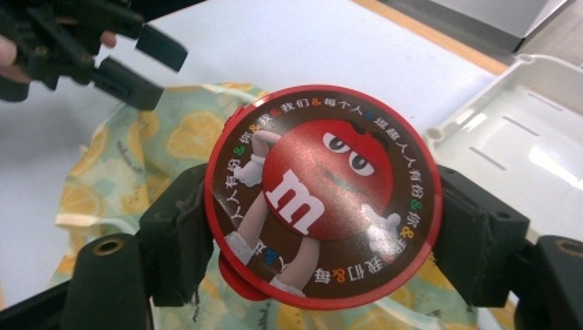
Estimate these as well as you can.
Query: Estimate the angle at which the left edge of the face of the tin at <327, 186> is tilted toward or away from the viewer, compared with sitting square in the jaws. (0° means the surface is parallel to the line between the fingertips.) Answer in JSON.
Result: {"direction": "toward", "degrees": 1}
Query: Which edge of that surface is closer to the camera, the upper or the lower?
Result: the lower edge
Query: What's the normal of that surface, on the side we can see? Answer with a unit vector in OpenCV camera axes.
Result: [0.02, -0.35, -0.94]
